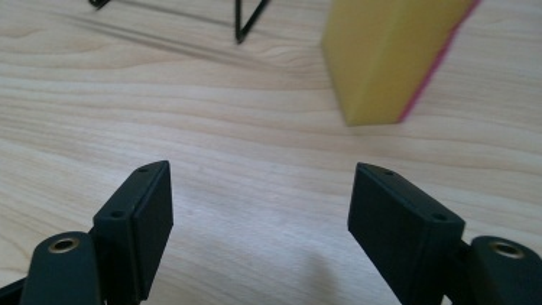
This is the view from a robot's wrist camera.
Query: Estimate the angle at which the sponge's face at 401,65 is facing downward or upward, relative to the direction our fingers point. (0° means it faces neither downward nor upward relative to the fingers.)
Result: 38 deg down
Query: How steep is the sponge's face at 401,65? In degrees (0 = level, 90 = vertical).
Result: 88 deg
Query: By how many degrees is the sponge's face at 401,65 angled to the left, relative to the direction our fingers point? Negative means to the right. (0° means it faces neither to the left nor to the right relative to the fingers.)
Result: 1
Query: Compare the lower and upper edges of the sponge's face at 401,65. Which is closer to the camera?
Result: Upper
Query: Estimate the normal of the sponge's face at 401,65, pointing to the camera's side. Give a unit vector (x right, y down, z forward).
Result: x=0.06, y=0.78, z=-0.62
